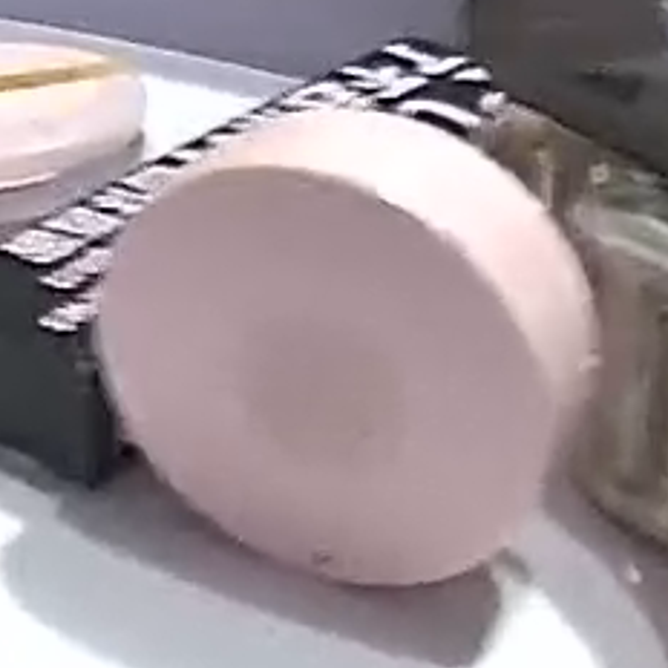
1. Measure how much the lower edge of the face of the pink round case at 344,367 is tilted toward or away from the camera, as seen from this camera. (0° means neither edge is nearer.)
Away from the camera by 24°.
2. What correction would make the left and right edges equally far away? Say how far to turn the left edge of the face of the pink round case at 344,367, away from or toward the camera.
Turn it toward the camera by 24°.
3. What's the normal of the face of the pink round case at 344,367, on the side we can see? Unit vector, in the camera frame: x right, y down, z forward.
x=-0.37, y=0.37, z=-0.85
